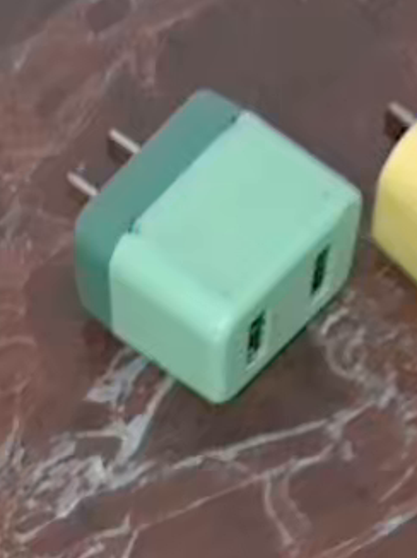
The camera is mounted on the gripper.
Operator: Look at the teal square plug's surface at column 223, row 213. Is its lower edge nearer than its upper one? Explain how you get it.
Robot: Normal (right, down, forward): (0.00, -0.64, -0.77)
Result: yes
